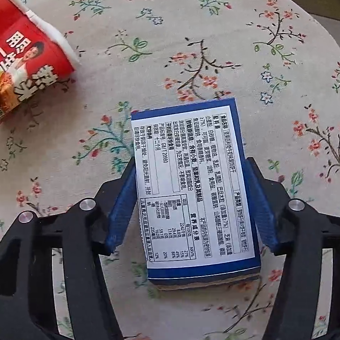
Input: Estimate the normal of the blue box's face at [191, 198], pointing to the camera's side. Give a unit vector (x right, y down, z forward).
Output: (-0.17, -0.11, -0.98)
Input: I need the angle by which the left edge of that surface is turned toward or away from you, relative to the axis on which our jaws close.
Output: 4° away from me.
